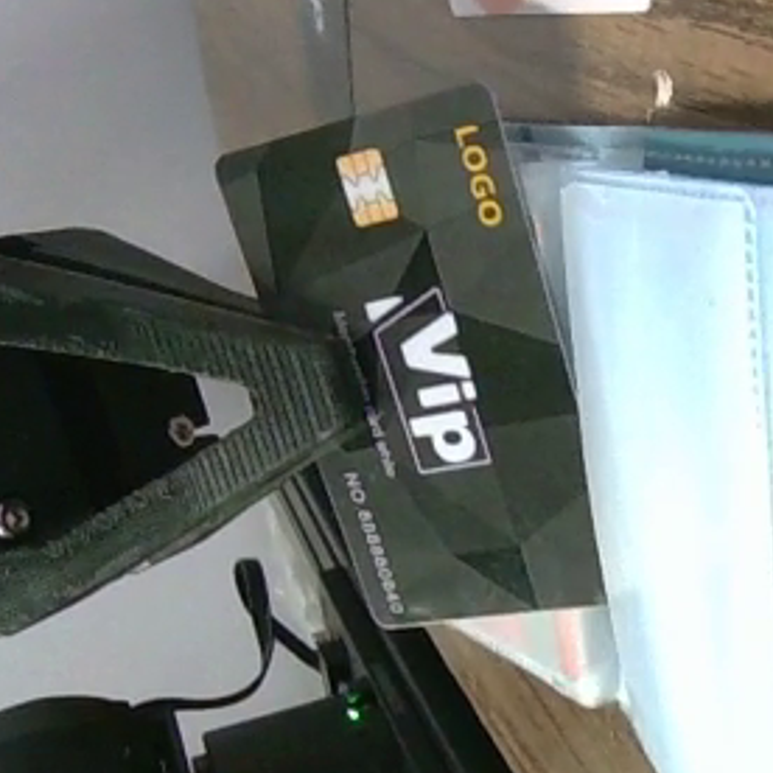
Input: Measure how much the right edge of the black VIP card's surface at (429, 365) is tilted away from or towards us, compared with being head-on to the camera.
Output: towards by 35°
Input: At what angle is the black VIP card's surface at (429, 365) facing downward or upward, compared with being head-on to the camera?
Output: down by 15°
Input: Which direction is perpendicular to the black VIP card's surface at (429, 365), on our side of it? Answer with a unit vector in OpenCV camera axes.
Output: x=-0.59, y=0.24, z=-0.77
